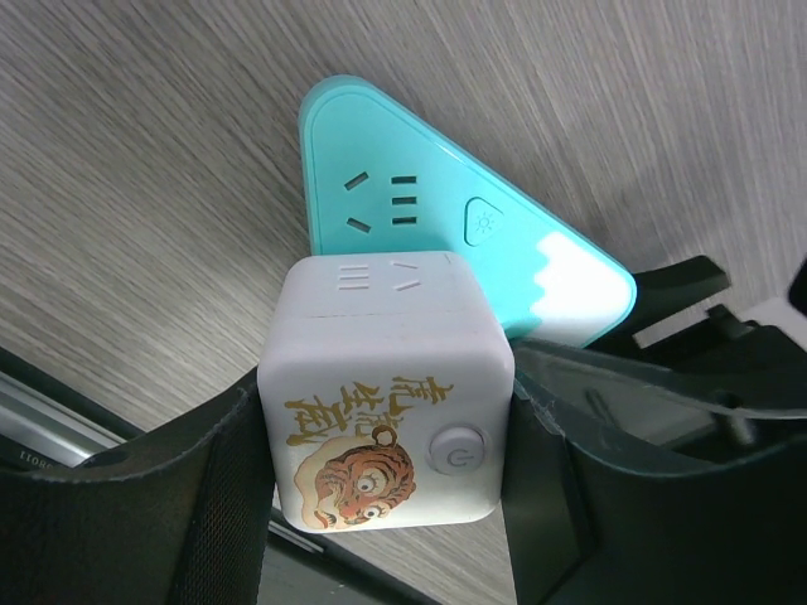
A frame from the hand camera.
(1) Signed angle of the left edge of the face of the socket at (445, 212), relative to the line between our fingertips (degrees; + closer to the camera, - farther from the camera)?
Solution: 6
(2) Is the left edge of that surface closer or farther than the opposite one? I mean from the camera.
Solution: Closer
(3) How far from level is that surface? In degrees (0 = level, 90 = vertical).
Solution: 15°
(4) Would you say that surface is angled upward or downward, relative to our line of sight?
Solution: Down
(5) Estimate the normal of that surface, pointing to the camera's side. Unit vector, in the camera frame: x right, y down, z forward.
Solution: x=0.11, y=0.44, z=-0.89
